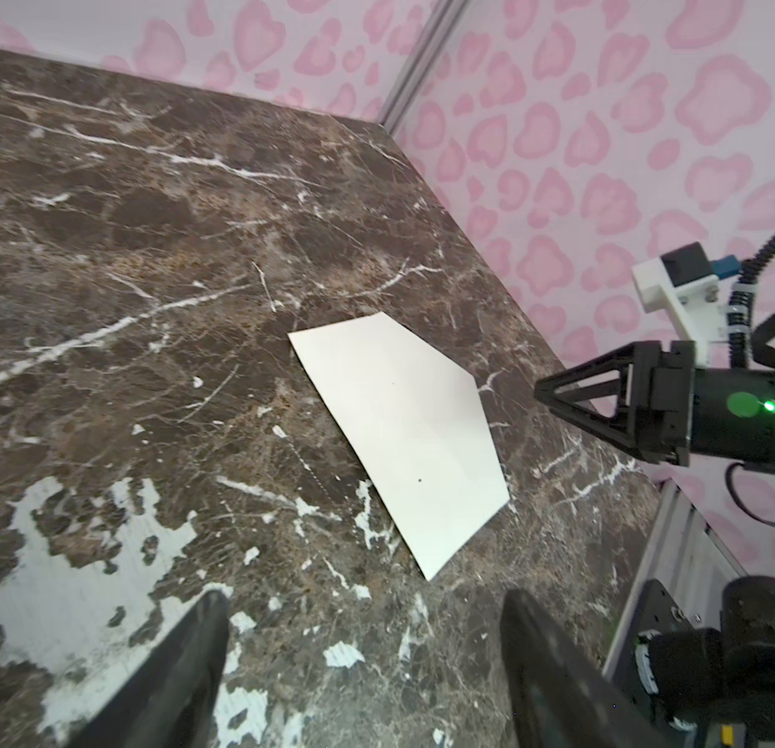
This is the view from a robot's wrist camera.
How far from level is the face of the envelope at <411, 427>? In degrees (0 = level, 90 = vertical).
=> 1 degree.
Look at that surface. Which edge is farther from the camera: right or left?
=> Right.
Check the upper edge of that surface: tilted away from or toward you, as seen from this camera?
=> Away.
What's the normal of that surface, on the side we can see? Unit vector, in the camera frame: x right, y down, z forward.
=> (0.54, -0.53, -0.65)
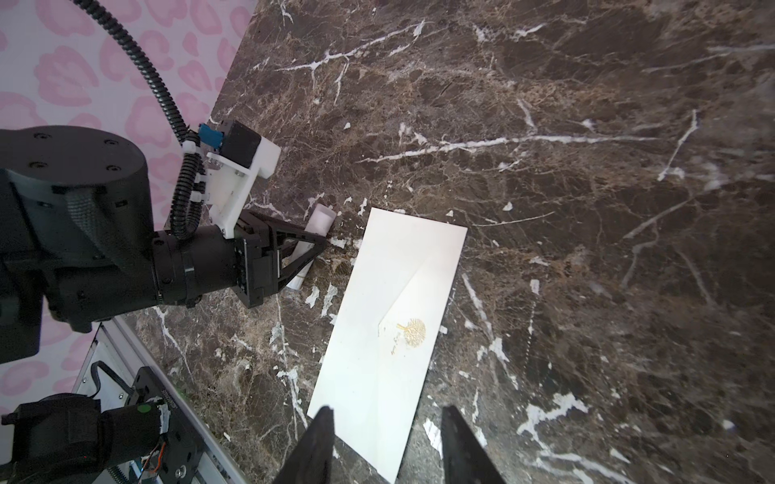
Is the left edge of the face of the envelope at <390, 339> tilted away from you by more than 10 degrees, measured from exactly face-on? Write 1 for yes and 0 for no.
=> 1
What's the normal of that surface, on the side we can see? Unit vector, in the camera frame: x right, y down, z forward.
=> (-0.43, -0.25, -0.87)
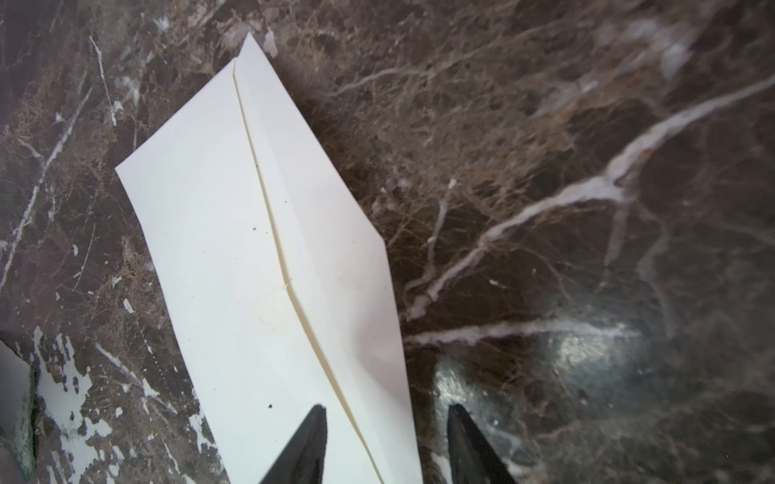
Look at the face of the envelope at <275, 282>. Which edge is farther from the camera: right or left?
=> Left.
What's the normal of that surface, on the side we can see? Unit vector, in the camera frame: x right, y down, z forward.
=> (-0.33, 0.11, -0.94)
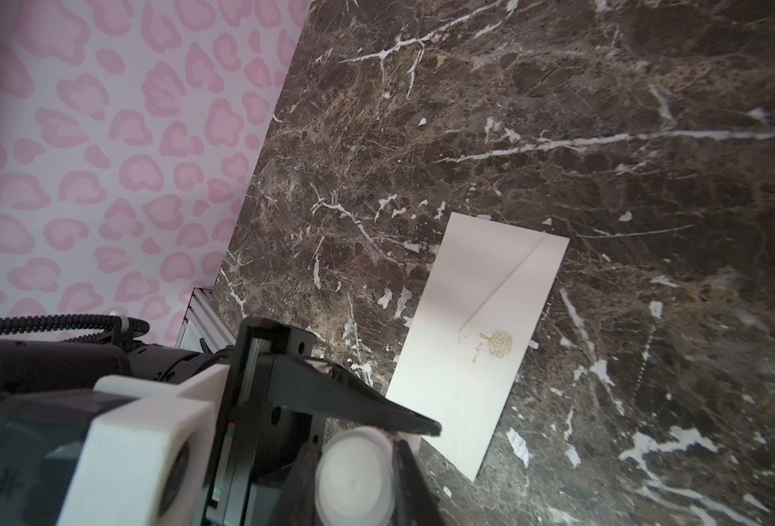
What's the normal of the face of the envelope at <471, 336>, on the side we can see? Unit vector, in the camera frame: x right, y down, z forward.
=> (-0.51, -0.18, -0.84)
